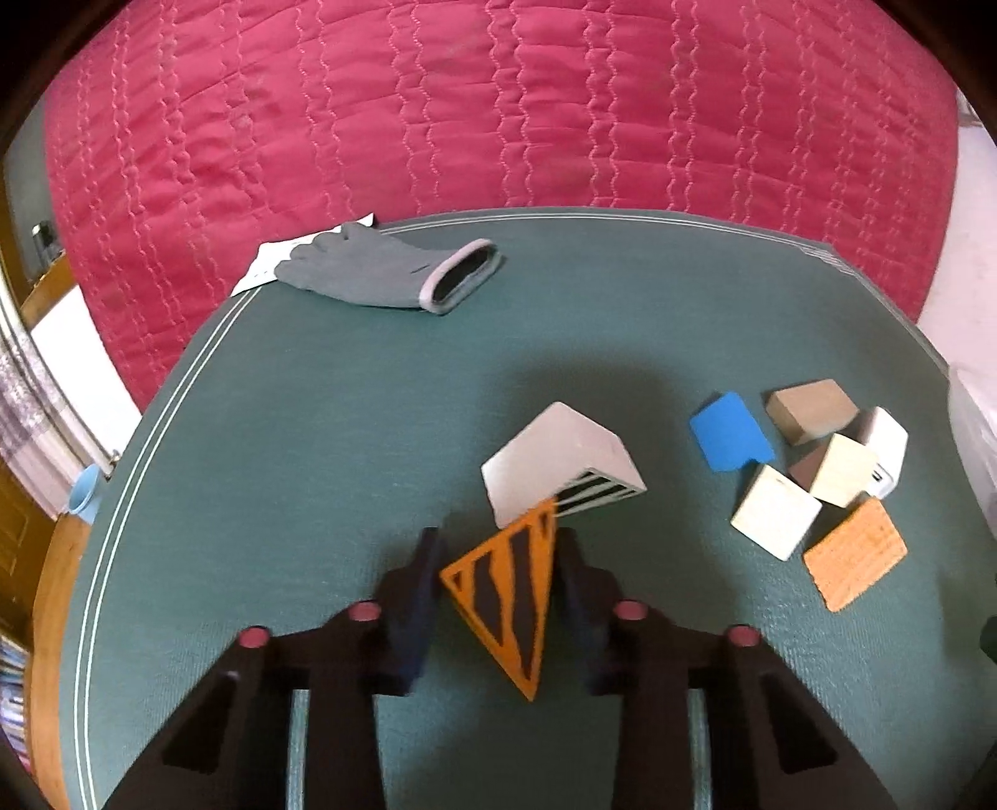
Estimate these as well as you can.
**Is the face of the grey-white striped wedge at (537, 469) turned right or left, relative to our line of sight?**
Left

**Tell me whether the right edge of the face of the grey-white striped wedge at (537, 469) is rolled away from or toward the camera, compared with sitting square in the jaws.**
Toward

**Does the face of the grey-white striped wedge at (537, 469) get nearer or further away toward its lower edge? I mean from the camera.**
Nearer

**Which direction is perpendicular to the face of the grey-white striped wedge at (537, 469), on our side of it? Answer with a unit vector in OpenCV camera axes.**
[-0.71, -0.34, -0.62]

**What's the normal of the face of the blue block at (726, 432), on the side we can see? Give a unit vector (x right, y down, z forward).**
[-0.72, -0.39, -0.57]

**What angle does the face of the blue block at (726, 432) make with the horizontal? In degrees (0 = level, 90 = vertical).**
44 degrees

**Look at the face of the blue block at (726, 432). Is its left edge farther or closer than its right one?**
Farther

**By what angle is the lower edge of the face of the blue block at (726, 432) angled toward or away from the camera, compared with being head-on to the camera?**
Toward by 21 degrees

